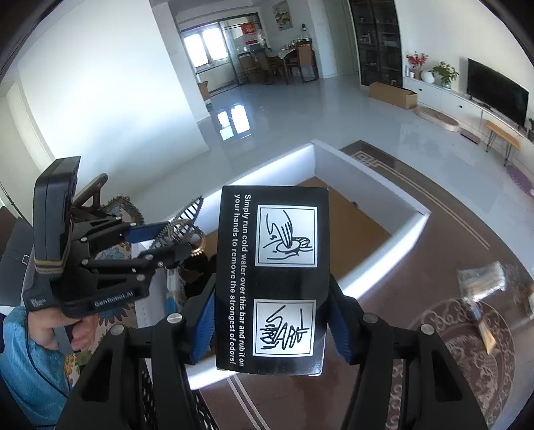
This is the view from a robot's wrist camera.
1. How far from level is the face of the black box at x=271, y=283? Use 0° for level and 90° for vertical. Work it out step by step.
Normal (right, down, forward): [-0.04, -0.26, -0.97]
Up: [-0.19, -0.67, -0.71]
Result: 30 degrees
